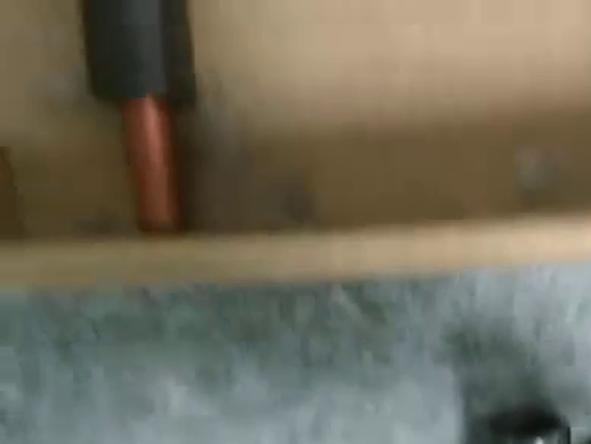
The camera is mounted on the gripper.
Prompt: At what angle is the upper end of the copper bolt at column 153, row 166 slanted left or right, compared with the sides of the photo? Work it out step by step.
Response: Ends: upper column 145, row 96; lower column 161, row 232
Result: left by 6°

